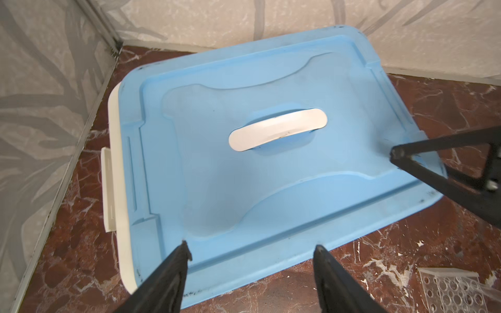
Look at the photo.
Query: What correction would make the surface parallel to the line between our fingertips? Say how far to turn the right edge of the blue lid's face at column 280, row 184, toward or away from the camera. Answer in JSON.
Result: {"turn": "toward", "degrees": 1}
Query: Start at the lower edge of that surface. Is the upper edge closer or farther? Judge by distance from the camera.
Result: farther
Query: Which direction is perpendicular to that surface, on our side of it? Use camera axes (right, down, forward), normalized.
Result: [0.02, -0.32, -0.95]
